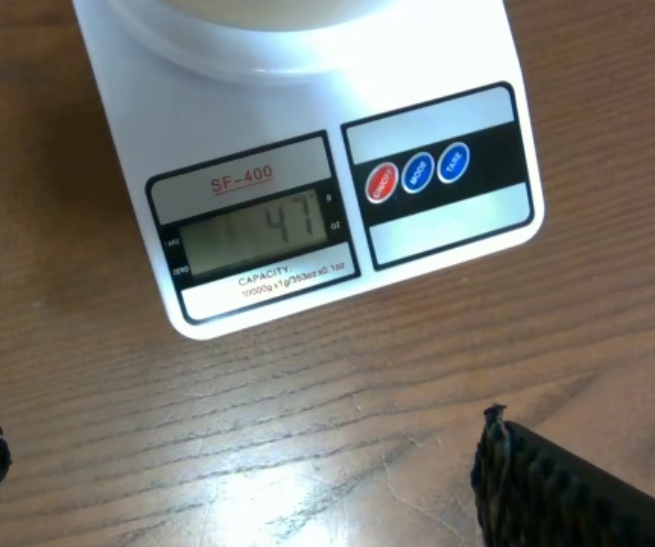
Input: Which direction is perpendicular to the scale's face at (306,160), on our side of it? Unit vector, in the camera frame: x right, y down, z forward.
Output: x=0.28, y=0.10, z=-0.95
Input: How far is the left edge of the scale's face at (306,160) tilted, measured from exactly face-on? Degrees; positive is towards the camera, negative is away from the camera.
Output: 14
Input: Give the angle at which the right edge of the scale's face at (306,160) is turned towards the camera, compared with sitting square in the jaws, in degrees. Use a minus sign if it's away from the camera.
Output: -7
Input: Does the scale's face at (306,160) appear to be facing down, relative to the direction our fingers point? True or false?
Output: False
